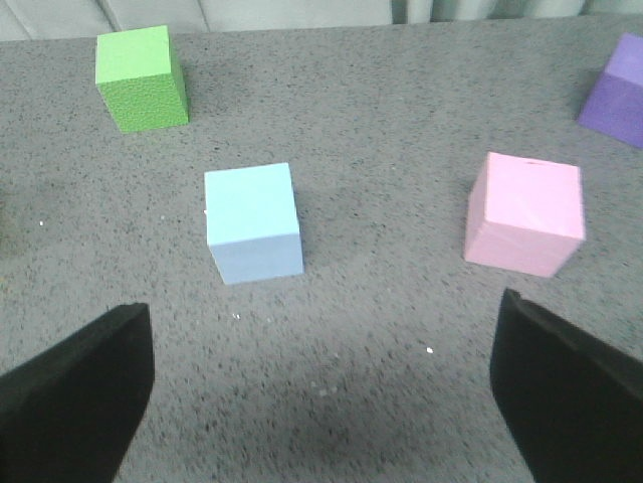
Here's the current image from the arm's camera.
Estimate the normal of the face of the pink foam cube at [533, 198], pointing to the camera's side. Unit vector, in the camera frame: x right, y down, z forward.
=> [-0.02, -0.49, -0.87]
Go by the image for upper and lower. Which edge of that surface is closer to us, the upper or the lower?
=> Lower.
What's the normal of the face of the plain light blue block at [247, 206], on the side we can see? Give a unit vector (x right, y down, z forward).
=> [-0.01, -0.49, -0.87]
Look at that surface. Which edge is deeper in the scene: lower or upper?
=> Upper.
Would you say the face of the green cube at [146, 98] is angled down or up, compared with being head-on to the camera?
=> Down.
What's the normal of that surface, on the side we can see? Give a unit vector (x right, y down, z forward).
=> [0.22, 0.85, -0.48]
